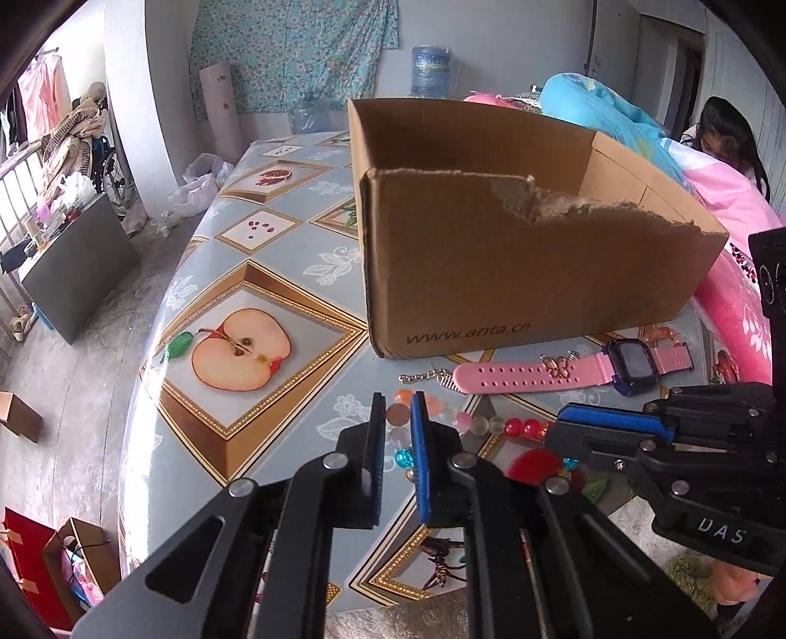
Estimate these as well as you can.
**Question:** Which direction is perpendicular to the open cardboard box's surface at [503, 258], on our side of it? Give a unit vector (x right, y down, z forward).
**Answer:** [0.13, 0.77, -0.62]

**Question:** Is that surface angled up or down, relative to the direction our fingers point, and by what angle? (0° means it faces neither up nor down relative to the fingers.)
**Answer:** down by 38 degrees

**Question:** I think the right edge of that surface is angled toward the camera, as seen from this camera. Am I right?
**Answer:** nope

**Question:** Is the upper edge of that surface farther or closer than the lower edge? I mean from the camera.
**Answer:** closer

